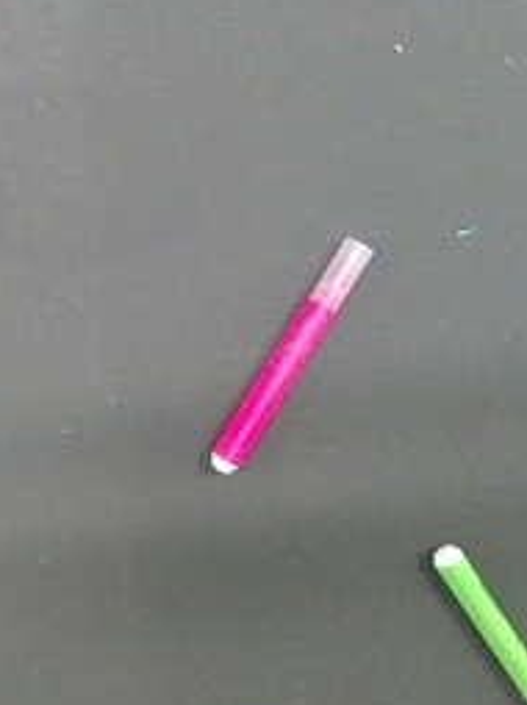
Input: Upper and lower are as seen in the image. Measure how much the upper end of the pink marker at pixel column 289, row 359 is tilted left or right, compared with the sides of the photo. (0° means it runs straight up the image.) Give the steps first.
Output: Ends: upper column 362, row 243; lower column 218, row 470
Result: Right by 32°.
